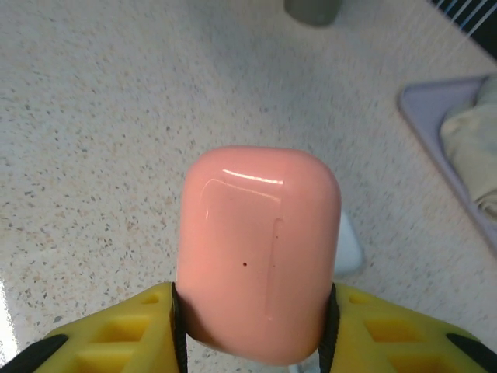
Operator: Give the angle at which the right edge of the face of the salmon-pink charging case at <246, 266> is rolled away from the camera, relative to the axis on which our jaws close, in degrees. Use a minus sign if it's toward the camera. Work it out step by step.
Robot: Normal (right, down, forward): [-0.23, 0.07, -0.97]
Line between the fingertips: [1.00, -0.01, -0.01]
Result: -12
